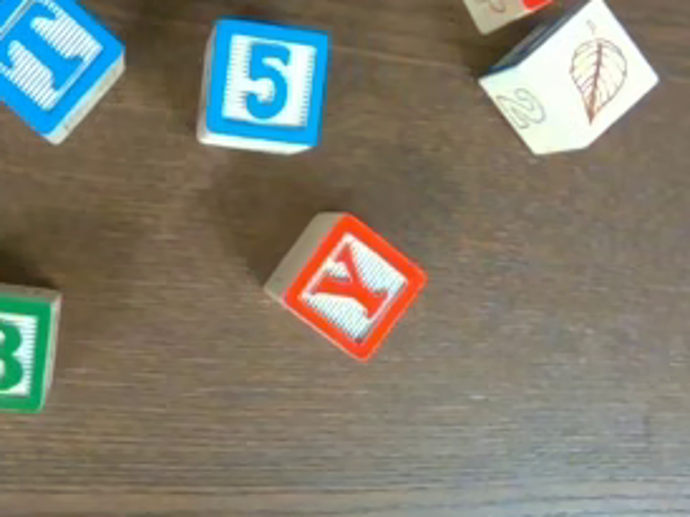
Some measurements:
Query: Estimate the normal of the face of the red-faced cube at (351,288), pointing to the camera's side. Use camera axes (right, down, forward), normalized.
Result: x=0.23, y=0.05, z=-0.97
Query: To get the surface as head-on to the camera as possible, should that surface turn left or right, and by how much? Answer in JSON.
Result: {"turn": "left", "degrees": 14}
